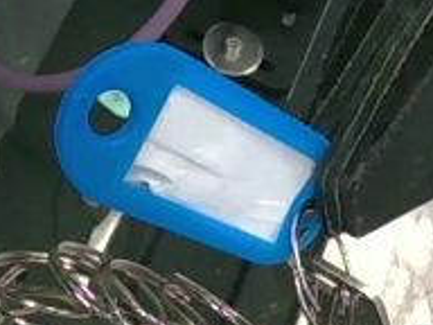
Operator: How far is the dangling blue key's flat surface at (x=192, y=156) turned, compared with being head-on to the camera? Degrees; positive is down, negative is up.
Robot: 27
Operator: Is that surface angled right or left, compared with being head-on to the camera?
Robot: Right.
